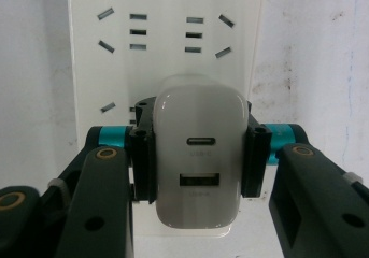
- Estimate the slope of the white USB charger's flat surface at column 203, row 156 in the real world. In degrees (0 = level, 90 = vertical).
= 3°
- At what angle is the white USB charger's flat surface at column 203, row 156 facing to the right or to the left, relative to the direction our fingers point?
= 0°
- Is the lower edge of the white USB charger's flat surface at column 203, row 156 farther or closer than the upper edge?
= Farther
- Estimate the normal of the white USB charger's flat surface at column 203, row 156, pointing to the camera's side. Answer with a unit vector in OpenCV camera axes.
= x=0.06, y=0.24, z=-0.97
